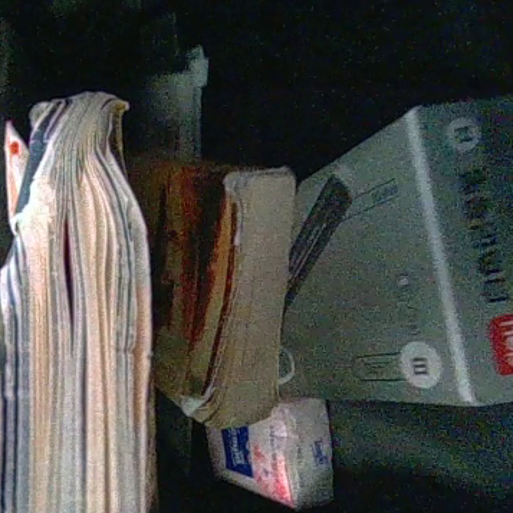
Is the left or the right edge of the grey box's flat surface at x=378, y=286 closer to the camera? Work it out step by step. Normal (right, down, forward): x=-0.86, y=0.08, z=-0.51
Result: Right
